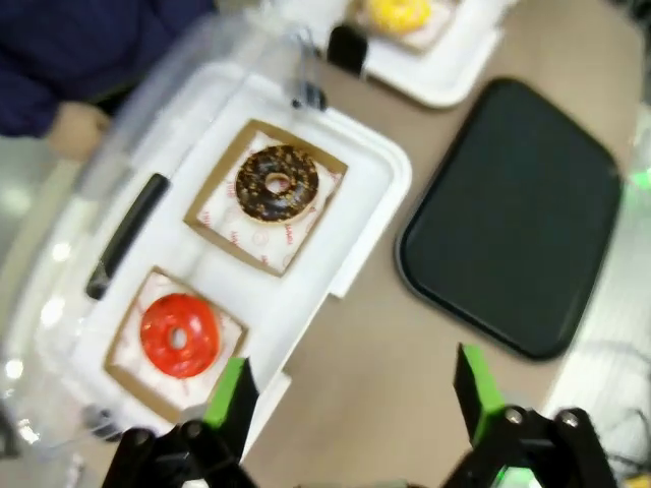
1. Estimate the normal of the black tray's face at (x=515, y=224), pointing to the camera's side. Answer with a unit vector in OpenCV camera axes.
(0.00, -0.17, -0.99)
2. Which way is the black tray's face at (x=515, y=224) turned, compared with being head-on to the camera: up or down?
Up
